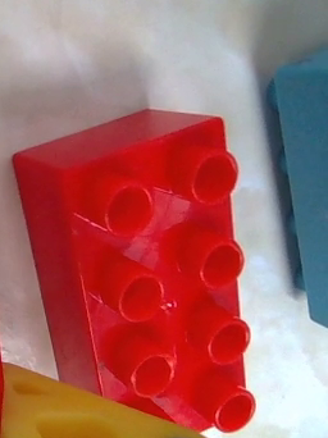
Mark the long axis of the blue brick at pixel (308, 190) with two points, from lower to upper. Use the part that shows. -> (319, 326) and (298, 55)
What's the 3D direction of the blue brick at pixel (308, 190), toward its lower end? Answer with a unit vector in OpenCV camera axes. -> [0.15, 0.85, 0.50]
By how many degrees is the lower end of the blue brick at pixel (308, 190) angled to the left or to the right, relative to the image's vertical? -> To the right by 4 degrees.
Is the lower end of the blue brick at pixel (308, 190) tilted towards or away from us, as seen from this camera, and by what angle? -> Away from us by 30 degrees.
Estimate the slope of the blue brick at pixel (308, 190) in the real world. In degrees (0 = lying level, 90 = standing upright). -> 3 degrees.
